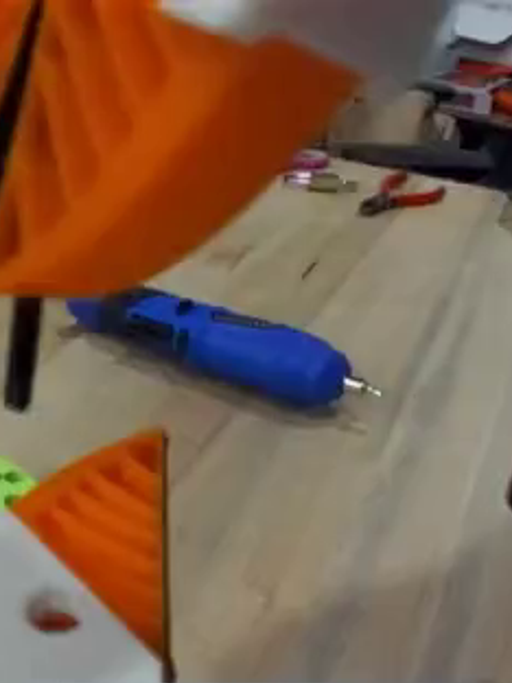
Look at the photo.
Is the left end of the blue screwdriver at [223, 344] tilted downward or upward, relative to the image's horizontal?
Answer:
Upward
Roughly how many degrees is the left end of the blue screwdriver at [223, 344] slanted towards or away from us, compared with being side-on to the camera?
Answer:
Away from us by 23°
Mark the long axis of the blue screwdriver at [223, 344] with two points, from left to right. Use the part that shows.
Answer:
[70, 294] and [379, 395]
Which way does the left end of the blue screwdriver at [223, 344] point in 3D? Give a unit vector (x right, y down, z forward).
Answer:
(-0.89, -0.29, 0.35)
